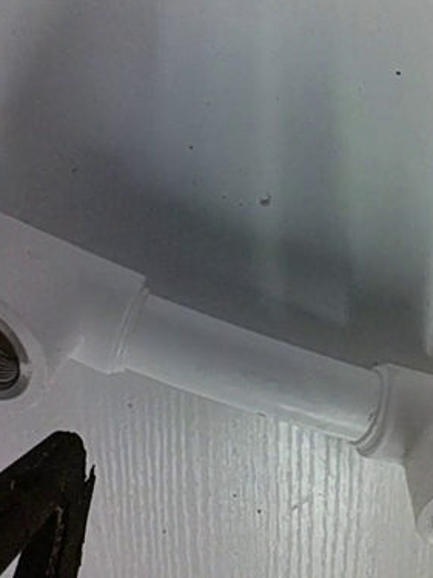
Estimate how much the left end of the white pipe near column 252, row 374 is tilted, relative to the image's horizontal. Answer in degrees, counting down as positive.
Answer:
-20
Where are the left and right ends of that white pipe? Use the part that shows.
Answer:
column 131, row 326 and column 375, row 415
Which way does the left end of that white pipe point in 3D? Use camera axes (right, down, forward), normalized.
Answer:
x=-0.93, y=-0.37, z=0.00
